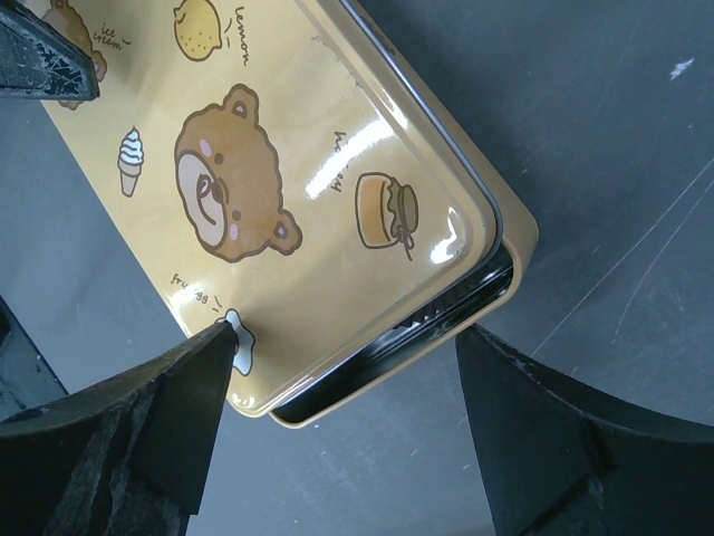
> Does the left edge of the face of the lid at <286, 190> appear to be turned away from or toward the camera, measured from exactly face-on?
Away.
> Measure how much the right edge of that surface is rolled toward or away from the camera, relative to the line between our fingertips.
26 deg toward.
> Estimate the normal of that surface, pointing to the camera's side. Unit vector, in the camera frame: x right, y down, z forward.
(-0.43, 0.20, -0.88)
